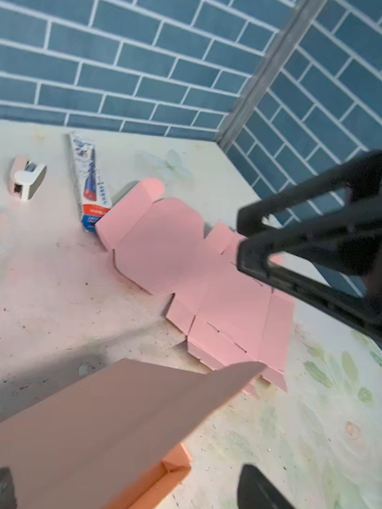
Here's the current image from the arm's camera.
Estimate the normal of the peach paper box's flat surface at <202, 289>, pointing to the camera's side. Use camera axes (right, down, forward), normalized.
[0.53, -0.61, -0.59]
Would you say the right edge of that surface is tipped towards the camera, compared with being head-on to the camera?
No
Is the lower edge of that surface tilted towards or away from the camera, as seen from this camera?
Towards
